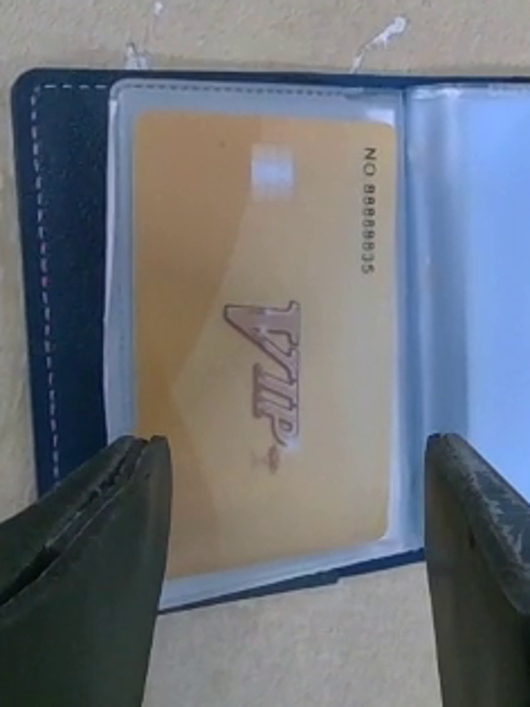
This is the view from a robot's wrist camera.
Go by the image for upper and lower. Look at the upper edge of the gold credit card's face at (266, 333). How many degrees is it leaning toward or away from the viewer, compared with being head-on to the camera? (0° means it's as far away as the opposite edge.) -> 9 degrees toward
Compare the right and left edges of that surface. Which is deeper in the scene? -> right
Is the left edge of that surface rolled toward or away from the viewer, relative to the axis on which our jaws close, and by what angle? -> 27 degrees toward
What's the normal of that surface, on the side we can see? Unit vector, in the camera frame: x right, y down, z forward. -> [0.39, 0.16, -0.91]
